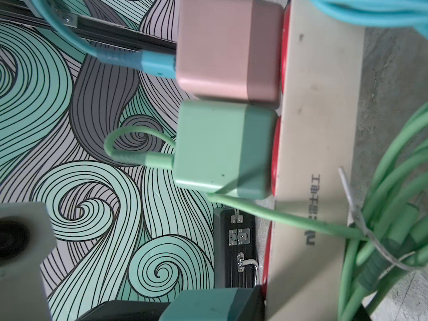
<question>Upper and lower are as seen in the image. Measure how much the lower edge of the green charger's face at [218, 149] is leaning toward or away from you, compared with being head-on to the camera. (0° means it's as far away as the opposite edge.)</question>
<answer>8 deg toward me</answer>
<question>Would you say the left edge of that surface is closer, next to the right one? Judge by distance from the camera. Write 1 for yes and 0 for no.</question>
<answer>0</answer>
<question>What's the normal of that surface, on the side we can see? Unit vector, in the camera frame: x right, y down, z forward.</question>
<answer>[-0.45, -0.08, -0.89]</answer>
